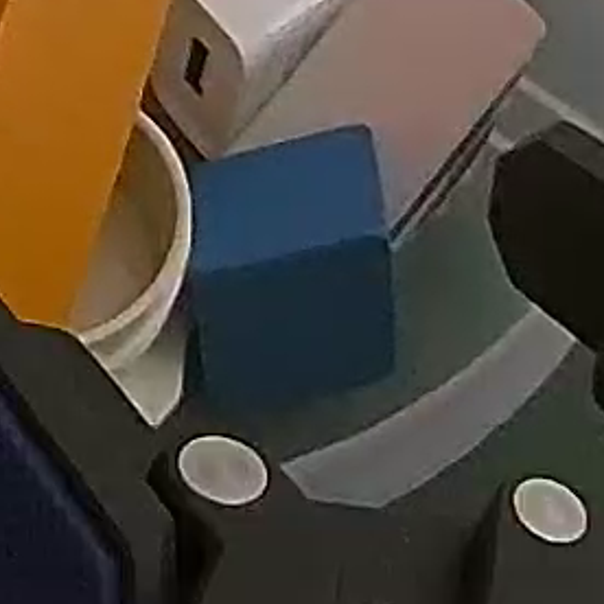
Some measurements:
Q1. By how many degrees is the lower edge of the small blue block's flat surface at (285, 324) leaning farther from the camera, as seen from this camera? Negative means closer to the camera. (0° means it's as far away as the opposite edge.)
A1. 41

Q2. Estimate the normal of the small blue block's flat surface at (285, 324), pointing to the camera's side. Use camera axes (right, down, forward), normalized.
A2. x=0.08, y=0.64, z=-0.76

